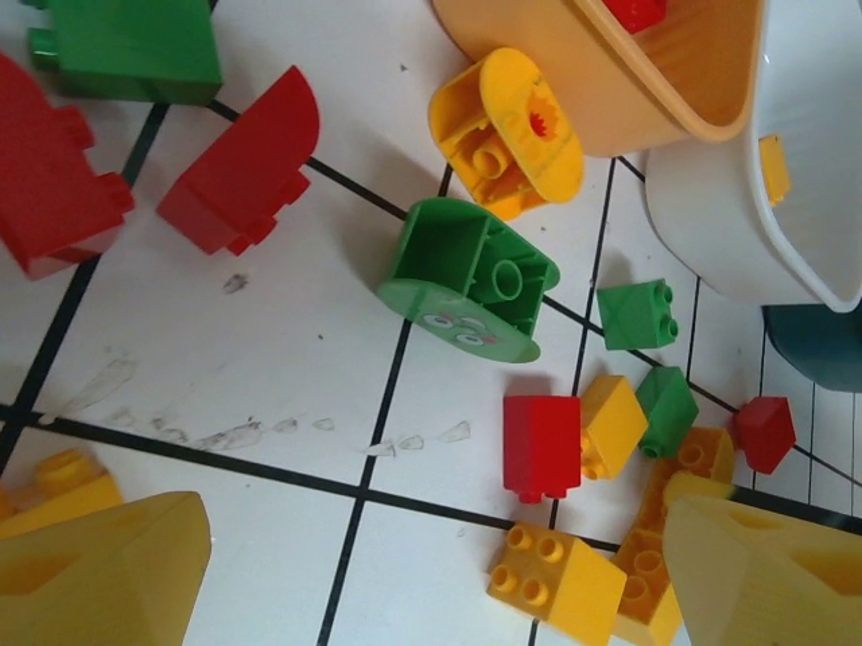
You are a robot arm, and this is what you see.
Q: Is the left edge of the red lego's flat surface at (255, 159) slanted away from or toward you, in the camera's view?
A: toward
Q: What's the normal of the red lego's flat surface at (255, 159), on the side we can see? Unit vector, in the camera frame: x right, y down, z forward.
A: (0.60, -0.07, -0.79)
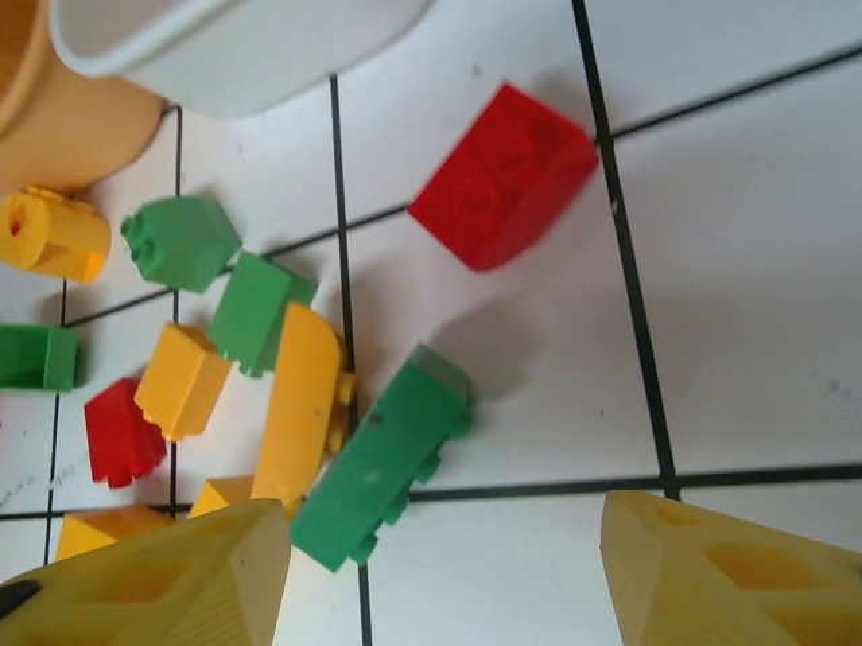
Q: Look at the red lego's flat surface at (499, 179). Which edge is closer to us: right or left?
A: right
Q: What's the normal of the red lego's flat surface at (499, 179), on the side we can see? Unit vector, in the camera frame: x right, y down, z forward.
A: (-0.50, -0.16, -0.85)
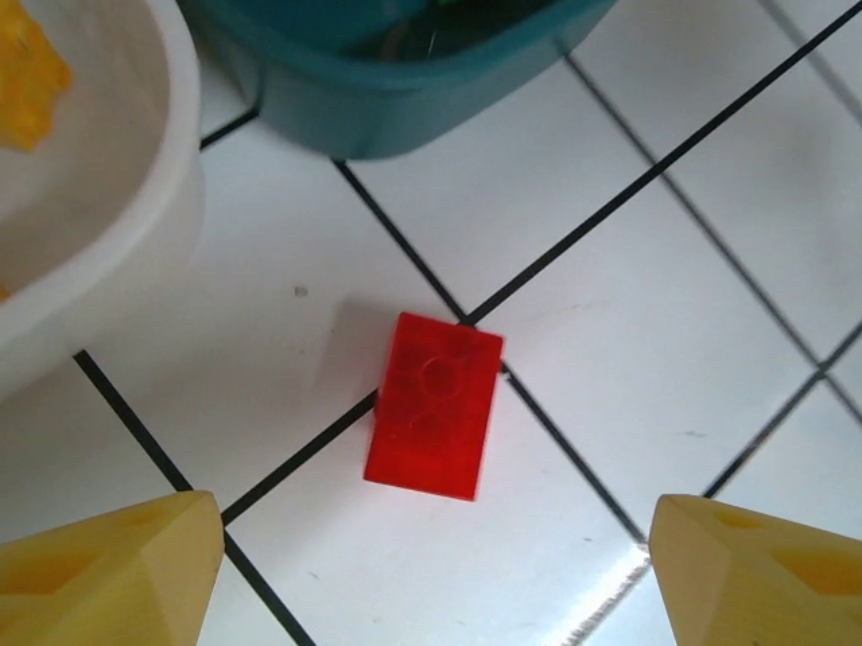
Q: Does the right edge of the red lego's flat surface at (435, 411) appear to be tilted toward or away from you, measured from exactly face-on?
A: away
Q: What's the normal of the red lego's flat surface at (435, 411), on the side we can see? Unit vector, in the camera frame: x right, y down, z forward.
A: (0.18, -0.16, -0.97)
